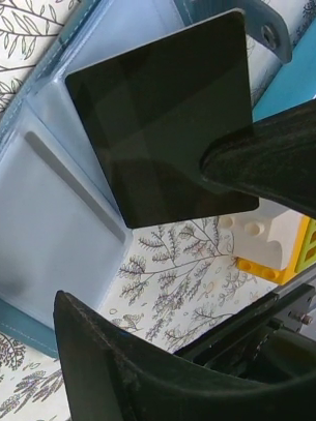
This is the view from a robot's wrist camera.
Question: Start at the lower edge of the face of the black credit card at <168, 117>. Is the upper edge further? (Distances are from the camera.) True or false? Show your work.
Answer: Normal (right, down, forward): x=0.02, y=0.71, z=-0.70
Result: false

